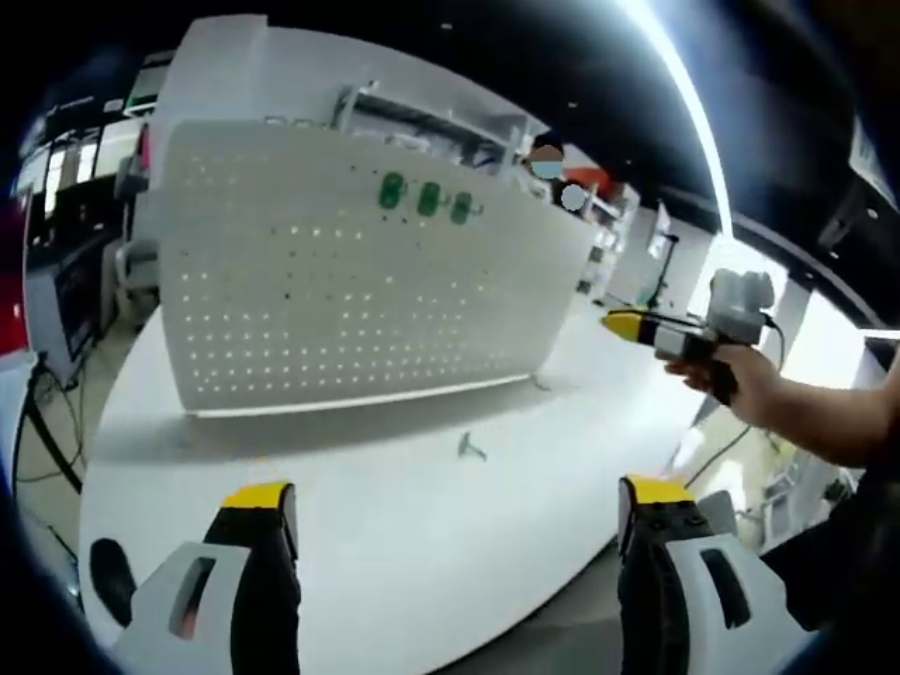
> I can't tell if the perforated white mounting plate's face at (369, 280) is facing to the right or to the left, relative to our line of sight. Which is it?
Right
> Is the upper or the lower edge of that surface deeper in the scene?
Lower
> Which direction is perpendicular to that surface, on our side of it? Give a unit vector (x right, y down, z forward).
x=0.51, y=0.49, z=-0.70
